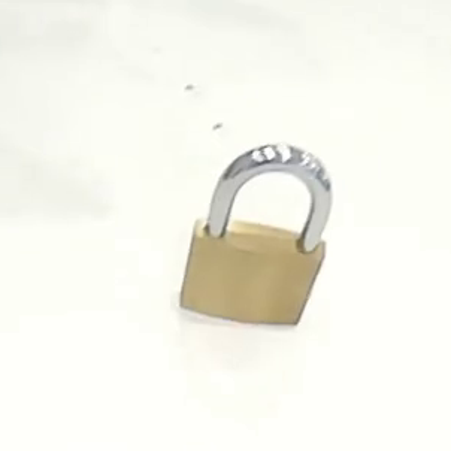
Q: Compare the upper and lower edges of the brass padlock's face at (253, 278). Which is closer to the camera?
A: upper
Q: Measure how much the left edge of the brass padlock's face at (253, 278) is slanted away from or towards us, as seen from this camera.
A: 0 degrees
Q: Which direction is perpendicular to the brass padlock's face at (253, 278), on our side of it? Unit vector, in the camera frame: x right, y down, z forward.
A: [-0.02, 0.57, -0.82]
